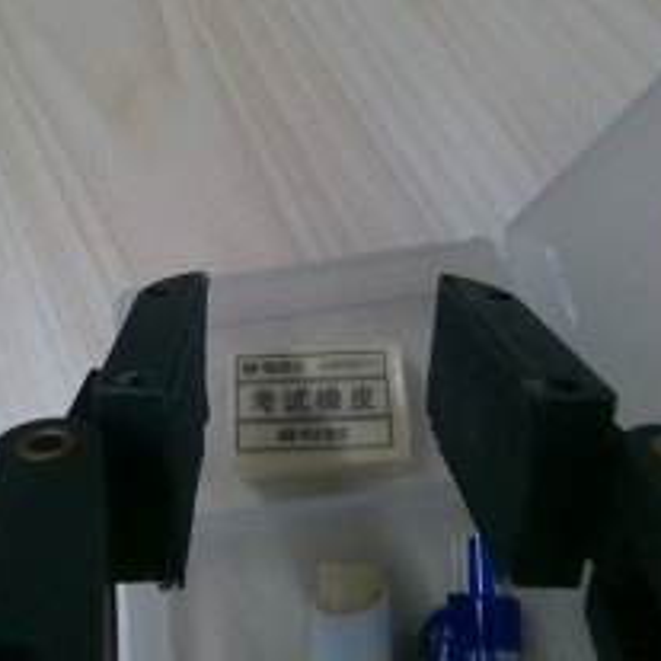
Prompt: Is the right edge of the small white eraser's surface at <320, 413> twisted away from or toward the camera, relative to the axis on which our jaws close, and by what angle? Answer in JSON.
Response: {"direction": "toward", "degrees": 5}

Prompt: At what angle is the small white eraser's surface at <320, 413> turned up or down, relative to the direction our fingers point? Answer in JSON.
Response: {"direction": "up", "degrees": 41}

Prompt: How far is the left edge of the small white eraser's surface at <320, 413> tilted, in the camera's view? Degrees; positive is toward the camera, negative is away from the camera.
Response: 1

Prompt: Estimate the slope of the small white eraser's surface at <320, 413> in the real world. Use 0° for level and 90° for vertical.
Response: 2 degrees

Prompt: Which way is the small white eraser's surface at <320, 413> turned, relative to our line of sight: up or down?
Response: up

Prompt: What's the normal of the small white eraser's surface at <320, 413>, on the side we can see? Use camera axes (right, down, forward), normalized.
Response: (0.03, -0.32, -0.95)

